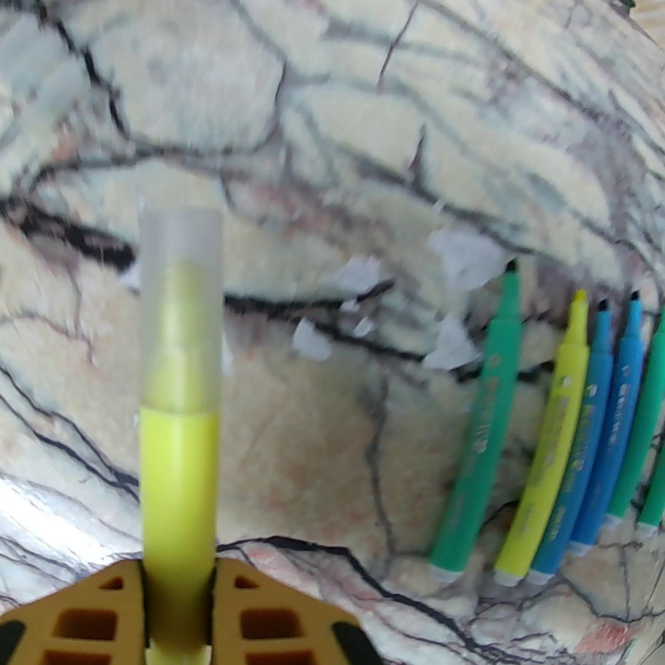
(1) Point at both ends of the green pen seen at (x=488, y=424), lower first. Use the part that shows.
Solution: (x=438, y=581) and (x=511, y=260)
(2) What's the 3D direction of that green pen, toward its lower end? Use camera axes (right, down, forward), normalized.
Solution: x=-0.23, y=0.96, z=-0.19
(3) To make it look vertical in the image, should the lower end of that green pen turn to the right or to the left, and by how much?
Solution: turn it 13 degrees right
